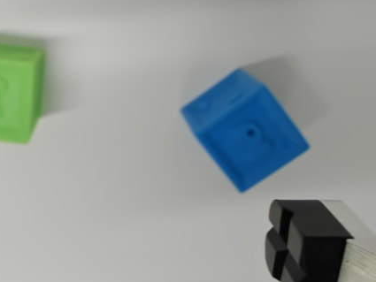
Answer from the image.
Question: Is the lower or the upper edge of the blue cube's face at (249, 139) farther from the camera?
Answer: lower

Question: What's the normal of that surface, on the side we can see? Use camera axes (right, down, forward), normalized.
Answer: x=0.11, y=0.36, z=-0.93

